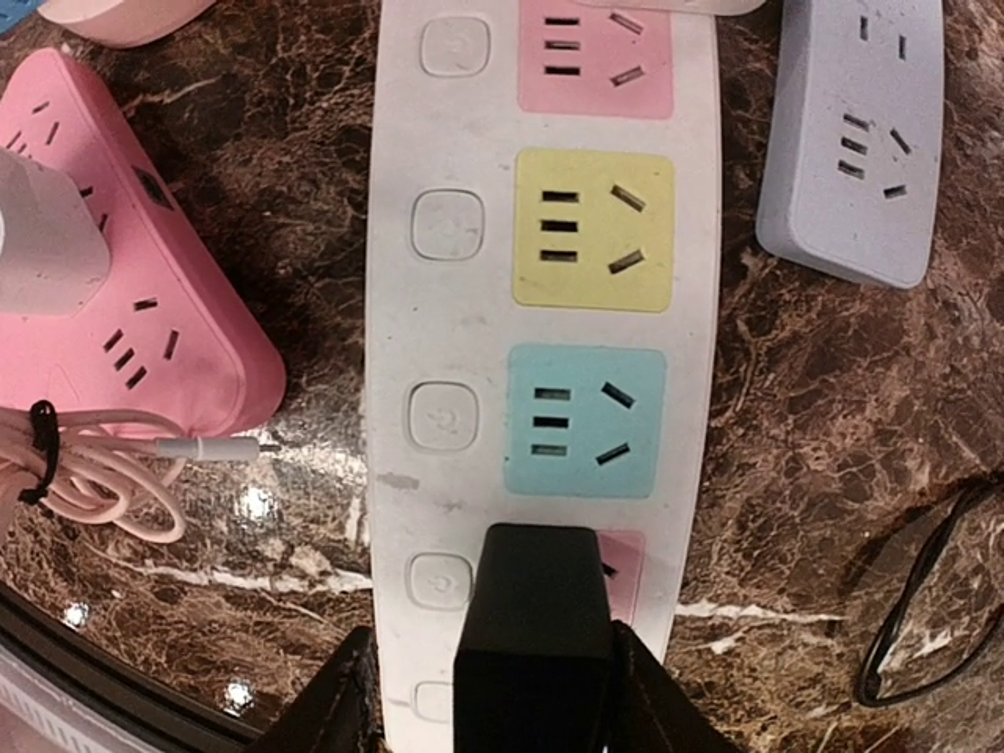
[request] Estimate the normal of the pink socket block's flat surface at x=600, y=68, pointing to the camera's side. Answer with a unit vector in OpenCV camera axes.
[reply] (-0.08, 0.17, -0.98)
